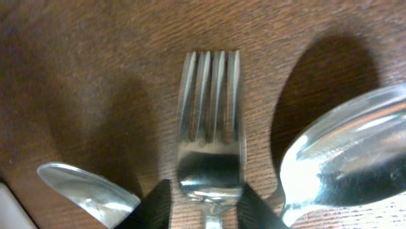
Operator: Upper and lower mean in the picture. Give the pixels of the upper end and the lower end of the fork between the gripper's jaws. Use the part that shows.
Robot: (208,51) and (215,228)
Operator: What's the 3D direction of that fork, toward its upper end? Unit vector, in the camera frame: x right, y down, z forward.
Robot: [-0.05, -0.99, -0.14]
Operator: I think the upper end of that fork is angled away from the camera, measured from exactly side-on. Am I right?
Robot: no
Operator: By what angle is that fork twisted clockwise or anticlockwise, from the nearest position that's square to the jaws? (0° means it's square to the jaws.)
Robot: 3 deg anticlockwise
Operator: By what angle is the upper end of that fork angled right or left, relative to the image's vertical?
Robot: 2 deg left
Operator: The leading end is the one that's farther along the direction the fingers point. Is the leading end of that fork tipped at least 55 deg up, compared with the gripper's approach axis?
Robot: yes
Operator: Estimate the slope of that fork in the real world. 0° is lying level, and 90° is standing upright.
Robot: 10 deg
